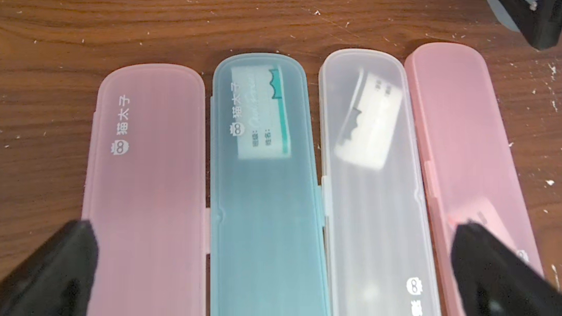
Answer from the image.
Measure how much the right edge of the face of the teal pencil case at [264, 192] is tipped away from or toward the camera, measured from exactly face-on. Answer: away by 9 deg
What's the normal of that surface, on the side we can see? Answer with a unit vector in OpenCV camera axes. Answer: x=0.20, y=-0.12, z=-0.97
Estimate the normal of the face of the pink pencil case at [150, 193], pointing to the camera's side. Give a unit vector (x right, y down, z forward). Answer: x=0.21, y=-0.11, z=-0.97
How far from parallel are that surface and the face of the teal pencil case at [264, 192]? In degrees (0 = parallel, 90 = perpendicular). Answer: 0 deg
